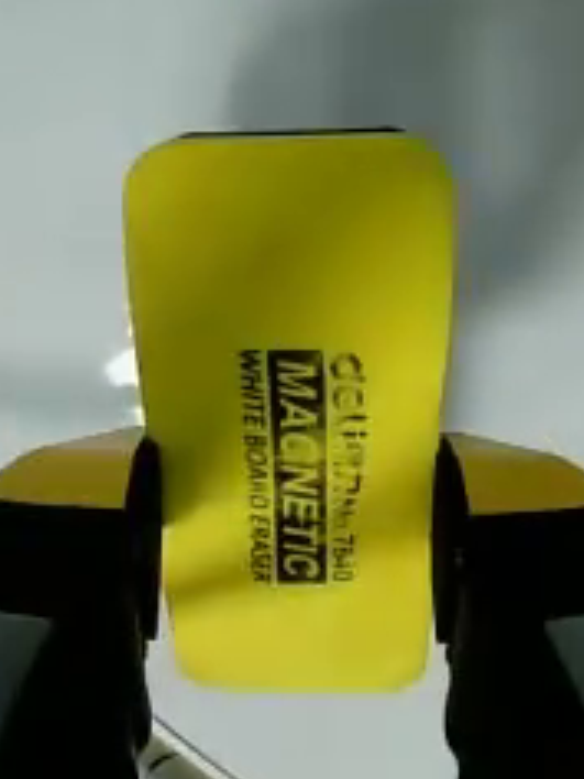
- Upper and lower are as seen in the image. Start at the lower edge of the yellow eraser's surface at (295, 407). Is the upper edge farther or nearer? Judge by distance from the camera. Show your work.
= Normal (right, down, forward): x=-0.06, y=0.41, z=-0.91
Result: Nearer
